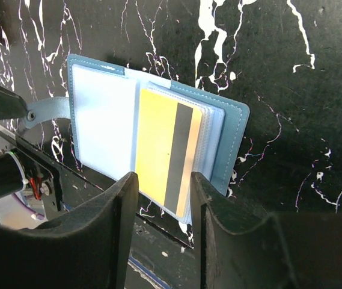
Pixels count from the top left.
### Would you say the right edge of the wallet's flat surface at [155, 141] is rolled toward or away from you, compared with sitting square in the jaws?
Toward.

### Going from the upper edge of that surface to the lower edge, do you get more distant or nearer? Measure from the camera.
More distant.

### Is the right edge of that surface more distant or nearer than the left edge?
Nearer.

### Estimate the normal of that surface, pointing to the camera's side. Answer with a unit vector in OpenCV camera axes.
x=-0.63, y=0.26, z=-0.73

